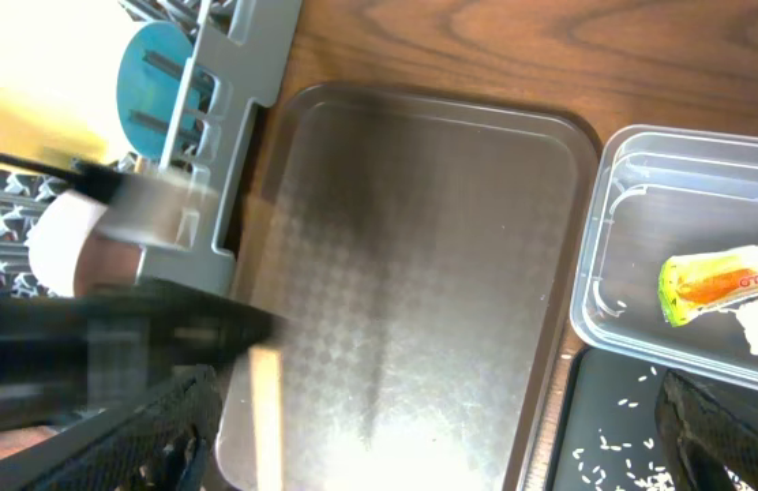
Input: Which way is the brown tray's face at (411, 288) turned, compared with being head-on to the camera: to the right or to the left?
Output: Left.
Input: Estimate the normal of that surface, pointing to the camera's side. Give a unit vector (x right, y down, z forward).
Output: (-0.38, -0.09, -0.92)
